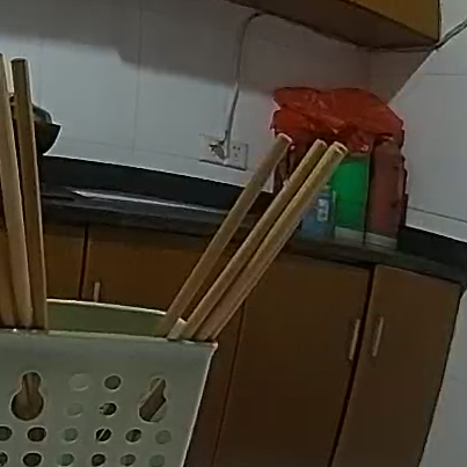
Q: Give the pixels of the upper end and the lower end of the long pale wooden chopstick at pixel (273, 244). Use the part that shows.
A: (340, 143) and (202, 344)
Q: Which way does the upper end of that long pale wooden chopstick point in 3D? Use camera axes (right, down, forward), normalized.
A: (0.56, -0.80, -0.21)
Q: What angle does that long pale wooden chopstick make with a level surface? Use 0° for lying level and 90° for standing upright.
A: 64 deg
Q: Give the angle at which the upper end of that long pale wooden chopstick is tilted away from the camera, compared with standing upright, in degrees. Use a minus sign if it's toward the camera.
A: -9
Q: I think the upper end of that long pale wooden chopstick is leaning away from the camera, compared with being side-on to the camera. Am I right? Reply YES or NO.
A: NO
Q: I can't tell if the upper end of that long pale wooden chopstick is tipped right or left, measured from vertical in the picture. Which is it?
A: right
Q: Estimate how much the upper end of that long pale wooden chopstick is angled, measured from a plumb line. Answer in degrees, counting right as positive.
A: 25
